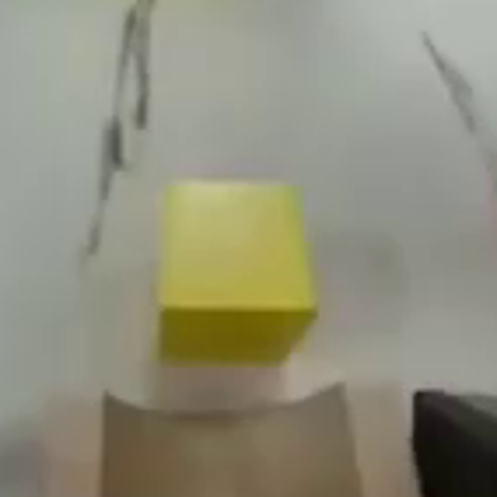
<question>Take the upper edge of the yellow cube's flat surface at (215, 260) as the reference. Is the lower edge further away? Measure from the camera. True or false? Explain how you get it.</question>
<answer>Normal (right, down, forward): x=0.12, y=-0.48, z=-0.87
Result: false</answer>
